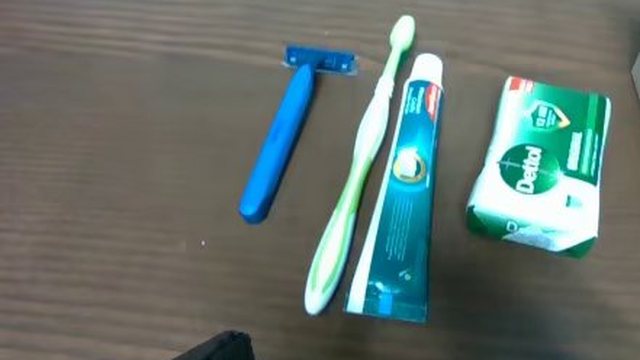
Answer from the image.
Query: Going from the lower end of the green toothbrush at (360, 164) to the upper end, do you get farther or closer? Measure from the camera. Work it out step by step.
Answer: Ends: upper (408, 15); lower (313, 315)
Axis, lower to upper (right, down, forward): (0.29, -0.82, 0.49)
Result: Farther.
